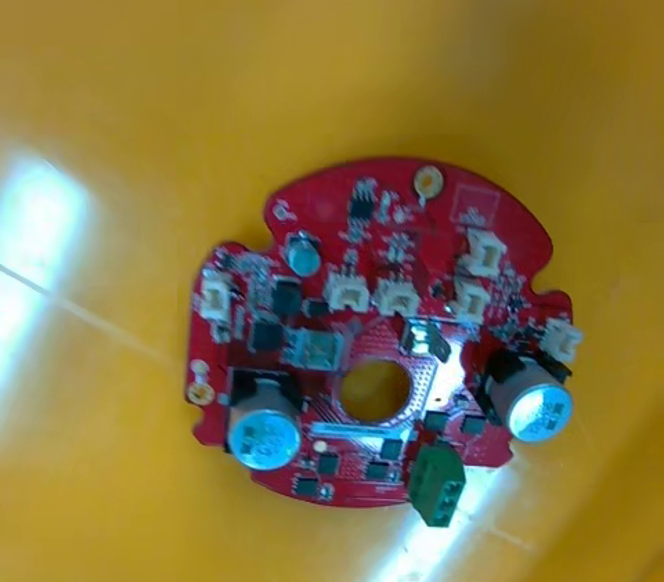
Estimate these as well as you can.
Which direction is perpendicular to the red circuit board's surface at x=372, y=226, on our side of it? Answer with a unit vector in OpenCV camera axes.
x=0.14, y=0.30, z=-0.94
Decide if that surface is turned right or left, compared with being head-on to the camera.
right
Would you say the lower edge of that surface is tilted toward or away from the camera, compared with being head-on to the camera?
away
